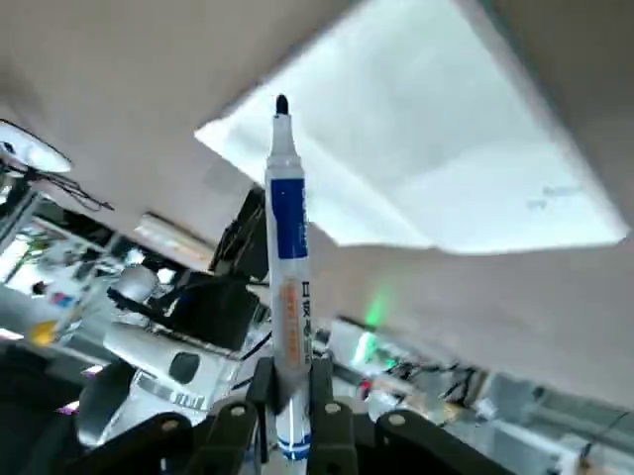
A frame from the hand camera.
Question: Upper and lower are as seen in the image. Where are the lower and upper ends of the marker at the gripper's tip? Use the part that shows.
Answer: (297,460) and (281,95)

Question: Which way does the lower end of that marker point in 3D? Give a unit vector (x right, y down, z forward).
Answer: [0.03, 1.00, 0.09]

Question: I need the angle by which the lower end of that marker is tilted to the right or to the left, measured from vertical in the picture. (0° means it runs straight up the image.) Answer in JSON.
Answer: {"direction": "right", "degrees": 2}

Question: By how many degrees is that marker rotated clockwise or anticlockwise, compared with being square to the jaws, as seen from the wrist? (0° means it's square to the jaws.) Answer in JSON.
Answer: {"direction": "anticlockwise", "degrees": 1}

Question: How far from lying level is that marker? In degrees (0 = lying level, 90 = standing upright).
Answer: 55 deg.

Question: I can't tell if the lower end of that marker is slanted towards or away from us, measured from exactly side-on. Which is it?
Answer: Away.

